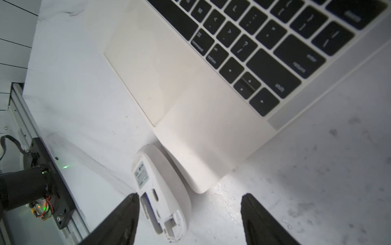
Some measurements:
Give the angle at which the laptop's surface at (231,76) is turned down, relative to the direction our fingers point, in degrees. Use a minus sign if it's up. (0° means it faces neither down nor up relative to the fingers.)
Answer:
-22
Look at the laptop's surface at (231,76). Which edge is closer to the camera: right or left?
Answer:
Right
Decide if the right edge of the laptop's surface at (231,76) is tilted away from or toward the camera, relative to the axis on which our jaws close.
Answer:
Toward
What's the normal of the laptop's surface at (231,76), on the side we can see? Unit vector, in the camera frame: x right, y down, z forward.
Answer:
x=-0.40, y=0.06, z=-0.92
